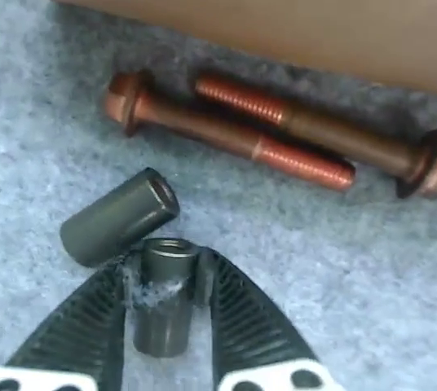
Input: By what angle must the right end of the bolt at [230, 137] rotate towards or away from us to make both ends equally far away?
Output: turn it away from us by 2 deg
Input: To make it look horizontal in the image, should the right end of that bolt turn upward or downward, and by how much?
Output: turn it up by 20 deg
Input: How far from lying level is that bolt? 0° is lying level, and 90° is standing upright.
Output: 4 deg
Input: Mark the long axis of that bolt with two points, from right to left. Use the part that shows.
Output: [352, 181] and [107, 93]
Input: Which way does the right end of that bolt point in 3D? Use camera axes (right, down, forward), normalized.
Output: [0.94, 0.34, 0.00]
